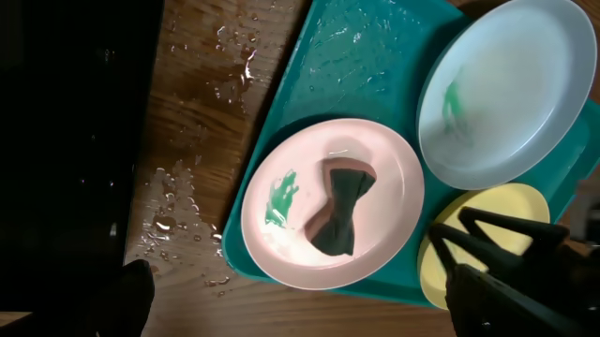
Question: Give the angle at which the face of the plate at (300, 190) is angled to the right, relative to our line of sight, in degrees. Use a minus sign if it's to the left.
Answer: 16

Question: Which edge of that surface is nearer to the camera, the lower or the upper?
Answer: upper

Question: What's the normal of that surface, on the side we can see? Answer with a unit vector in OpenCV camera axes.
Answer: [0.25, 0.36, -0.90]

